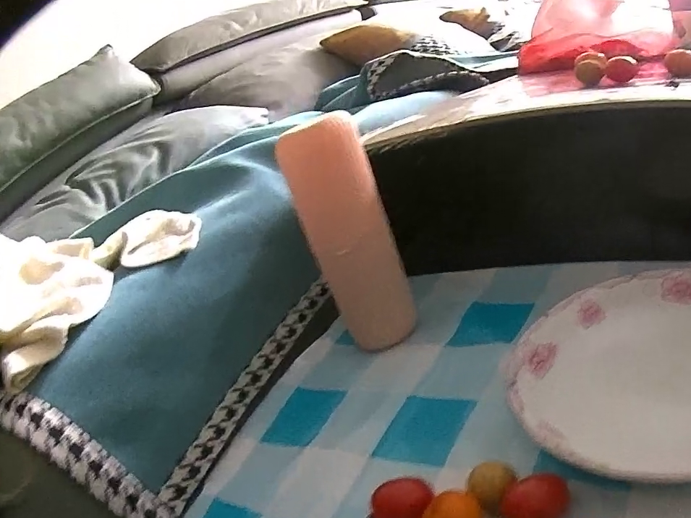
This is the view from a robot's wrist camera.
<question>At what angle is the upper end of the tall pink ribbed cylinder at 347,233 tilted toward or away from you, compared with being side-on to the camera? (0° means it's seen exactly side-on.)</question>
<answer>Toward by 18 degrees</answer>
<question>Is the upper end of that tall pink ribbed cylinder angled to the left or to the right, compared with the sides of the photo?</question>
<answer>Left</answer>
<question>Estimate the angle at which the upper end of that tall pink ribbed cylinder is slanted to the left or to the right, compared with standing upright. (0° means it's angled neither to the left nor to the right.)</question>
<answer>Right by 4 degrees</answer>
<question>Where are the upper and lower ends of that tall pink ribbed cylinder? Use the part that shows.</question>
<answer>310,121 and 391,345</answer>
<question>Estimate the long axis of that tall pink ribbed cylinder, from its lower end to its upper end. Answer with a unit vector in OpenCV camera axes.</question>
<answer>(-0.36, -0.87, -0.33)</answer>
